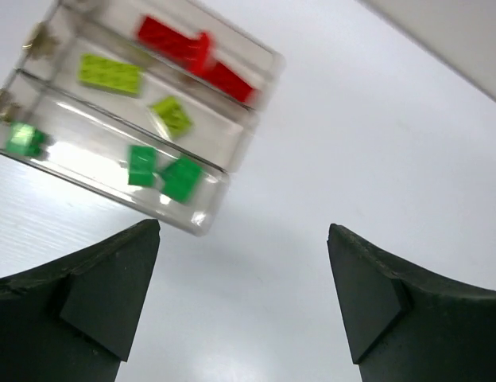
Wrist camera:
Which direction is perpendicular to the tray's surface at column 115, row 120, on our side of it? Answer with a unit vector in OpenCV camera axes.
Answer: (0.32, -0.02, -0.95)
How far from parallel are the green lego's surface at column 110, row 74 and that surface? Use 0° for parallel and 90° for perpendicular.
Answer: 1 degree
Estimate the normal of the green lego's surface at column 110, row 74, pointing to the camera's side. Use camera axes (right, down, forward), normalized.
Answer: (0.31, -0.01, -0.95)
